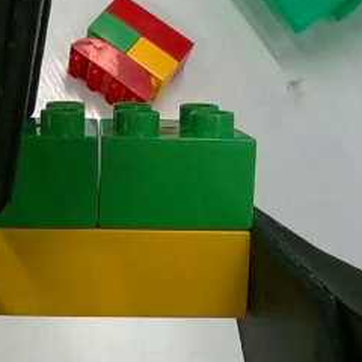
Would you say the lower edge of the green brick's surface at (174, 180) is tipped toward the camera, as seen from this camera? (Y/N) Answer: N
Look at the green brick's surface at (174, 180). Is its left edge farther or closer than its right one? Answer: closer
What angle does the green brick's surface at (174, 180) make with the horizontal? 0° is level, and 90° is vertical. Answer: 30°
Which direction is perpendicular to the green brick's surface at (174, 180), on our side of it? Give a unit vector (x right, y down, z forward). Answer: [0.16, 0.19, -0.97]
